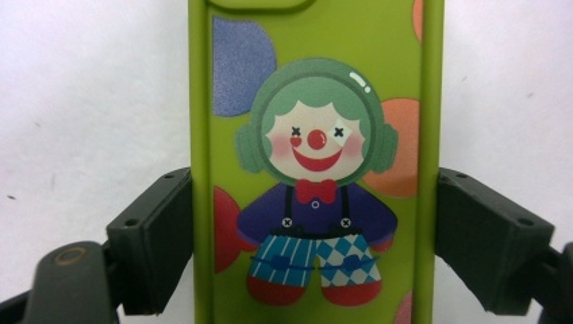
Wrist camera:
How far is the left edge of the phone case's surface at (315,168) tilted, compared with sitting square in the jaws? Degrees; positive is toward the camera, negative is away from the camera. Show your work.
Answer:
Normal (right, down, forward): x=-0.01, y=0.08, z=-1.00
Line between the fingertips: x=1.00, y=0.00, z=0.00
Result: 0
